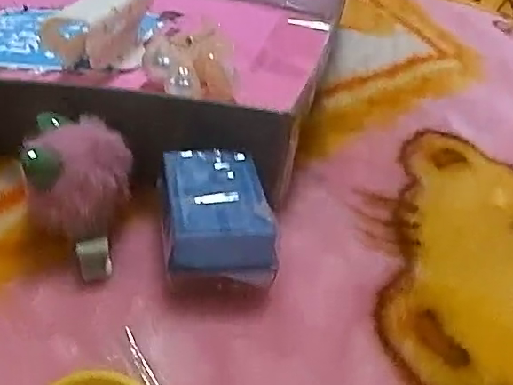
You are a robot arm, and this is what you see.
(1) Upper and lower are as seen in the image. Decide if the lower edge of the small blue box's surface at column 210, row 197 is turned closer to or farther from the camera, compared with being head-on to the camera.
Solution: Closer.
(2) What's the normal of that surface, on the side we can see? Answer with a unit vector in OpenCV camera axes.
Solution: (0.09, -0.76, -0.65)
